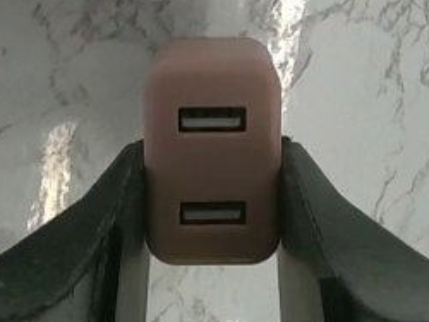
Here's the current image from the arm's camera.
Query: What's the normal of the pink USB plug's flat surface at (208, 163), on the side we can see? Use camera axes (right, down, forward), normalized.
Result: [-0.03, 0.13, -0.99]
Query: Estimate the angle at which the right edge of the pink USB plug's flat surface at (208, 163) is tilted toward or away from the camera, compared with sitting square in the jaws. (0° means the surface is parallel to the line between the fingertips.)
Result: toward the camera by 1 degree
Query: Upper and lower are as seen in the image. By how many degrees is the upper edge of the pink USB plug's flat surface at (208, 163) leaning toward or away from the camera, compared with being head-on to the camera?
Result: toward the camera by 8 degrees
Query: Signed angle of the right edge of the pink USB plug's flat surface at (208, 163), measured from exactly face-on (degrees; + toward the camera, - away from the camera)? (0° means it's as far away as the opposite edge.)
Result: 2
